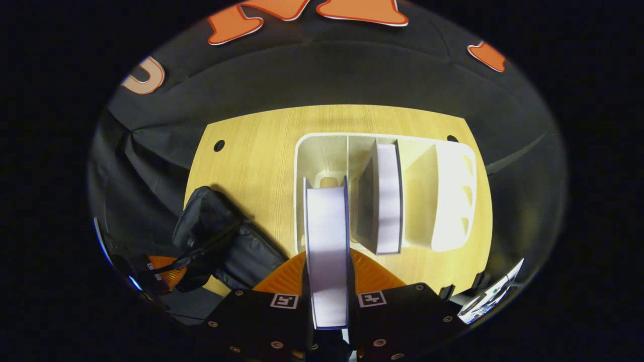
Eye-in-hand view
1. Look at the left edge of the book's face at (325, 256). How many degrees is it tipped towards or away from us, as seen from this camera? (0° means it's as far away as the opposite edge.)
2° away from us
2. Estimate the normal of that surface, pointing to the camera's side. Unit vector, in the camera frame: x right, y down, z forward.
x=-0.05, y=-0.37, z=-0.93
